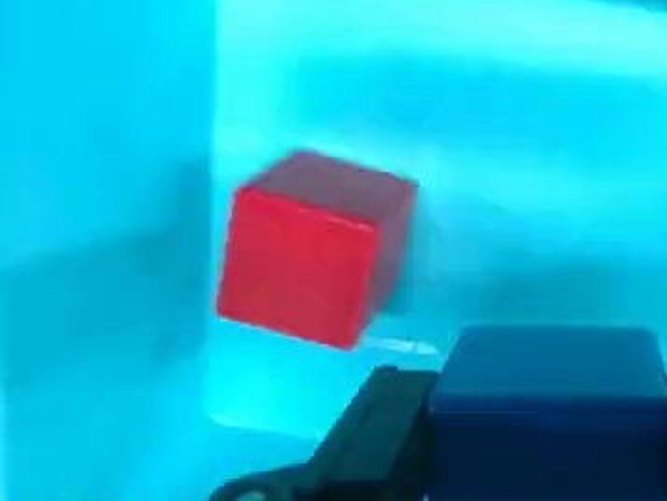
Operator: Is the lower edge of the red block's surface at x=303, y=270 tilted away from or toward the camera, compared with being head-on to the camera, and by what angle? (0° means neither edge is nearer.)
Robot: away from the camera by 25°
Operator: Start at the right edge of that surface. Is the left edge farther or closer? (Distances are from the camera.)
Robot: farther
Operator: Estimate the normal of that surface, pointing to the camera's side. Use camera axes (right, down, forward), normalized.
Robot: x=-0.28, y=0.39, z=-0.88
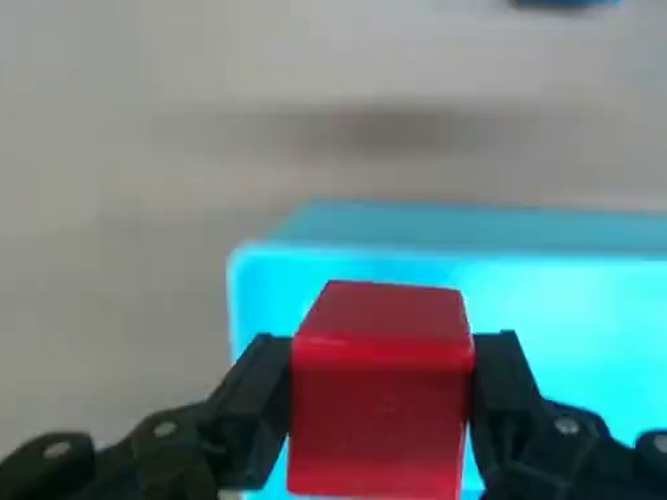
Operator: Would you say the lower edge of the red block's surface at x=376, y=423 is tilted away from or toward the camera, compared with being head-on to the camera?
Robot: away from the camera
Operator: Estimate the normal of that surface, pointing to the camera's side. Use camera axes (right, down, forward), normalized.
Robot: x=-0.20, y=0.27, z=-0.94
